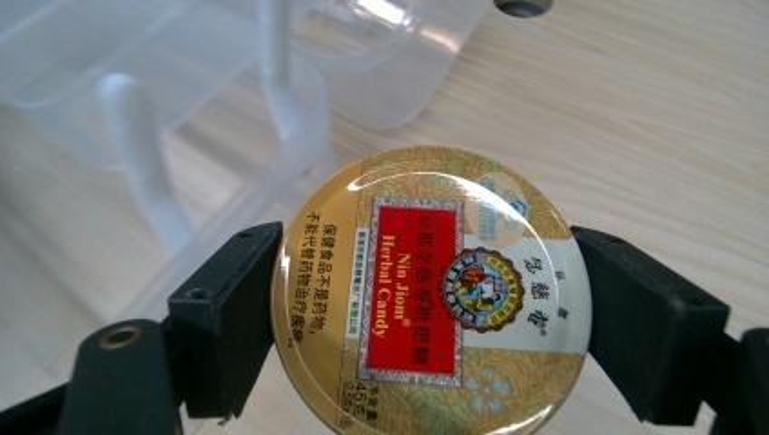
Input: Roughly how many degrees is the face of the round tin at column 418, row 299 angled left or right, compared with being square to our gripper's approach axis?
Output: Left by 2 degrees.
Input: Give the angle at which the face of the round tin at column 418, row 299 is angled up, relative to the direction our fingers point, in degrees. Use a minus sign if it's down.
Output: 37
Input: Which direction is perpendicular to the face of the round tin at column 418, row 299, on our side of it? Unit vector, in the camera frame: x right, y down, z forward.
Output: [-0.02, -0.33, -0.94]
